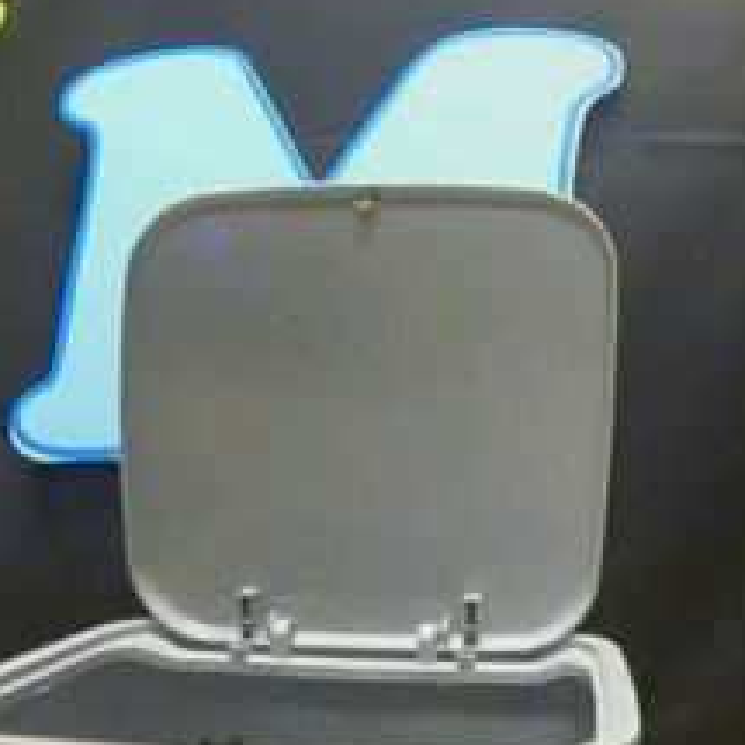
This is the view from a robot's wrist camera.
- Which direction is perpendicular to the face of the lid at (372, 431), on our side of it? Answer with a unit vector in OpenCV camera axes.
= (-0.15, 0.01, -0.99)
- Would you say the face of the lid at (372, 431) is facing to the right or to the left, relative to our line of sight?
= to the left
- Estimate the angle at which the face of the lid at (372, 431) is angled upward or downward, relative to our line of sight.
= 4° downward
